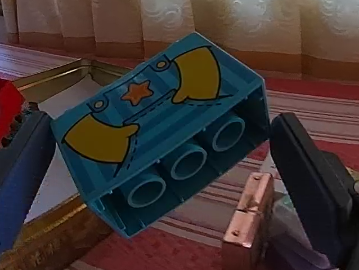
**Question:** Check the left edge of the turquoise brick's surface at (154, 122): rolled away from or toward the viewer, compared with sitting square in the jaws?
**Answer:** Away

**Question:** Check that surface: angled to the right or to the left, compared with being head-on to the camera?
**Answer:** Left

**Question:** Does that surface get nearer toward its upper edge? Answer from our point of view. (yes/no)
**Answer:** No

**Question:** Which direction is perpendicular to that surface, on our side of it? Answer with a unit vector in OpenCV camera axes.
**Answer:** x=-0.23, y=-0.53, z=-0.82

